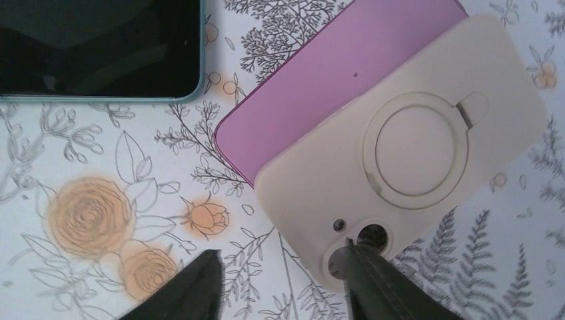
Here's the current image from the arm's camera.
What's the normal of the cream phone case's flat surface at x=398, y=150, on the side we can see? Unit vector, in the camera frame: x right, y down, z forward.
x=0.13, y=0.04, z=-0.99
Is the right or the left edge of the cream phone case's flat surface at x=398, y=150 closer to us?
The left edge
